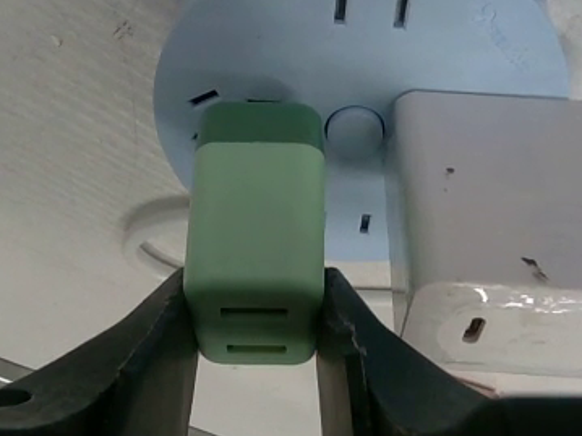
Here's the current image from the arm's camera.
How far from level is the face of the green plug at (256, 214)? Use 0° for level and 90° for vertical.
69 degrees
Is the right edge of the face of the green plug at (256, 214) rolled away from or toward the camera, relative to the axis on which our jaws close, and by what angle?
2 degrees toward
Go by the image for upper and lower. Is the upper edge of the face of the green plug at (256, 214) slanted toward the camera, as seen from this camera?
no
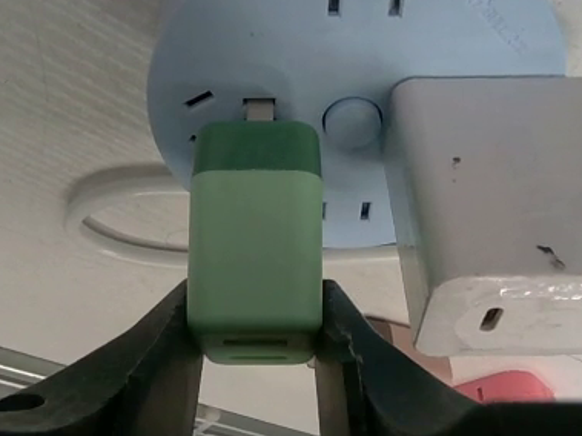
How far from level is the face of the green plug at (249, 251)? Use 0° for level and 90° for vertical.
63 degrees
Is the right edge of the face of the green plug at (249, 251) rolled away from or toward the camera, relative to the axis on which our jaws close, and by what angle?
2 degrees toward
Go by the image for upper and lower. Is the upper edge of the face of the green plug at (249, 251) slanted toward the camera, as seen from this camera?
no
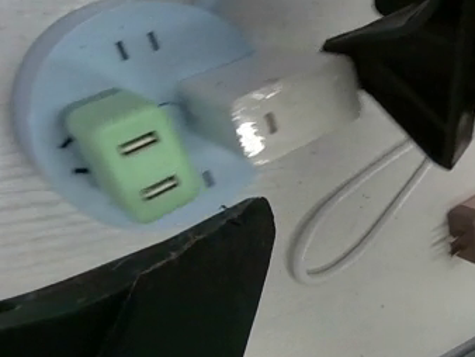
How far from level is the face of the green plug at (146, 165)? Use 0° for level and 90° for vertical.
4 degrees
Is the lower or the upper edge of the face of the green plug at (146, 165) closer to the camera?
upper
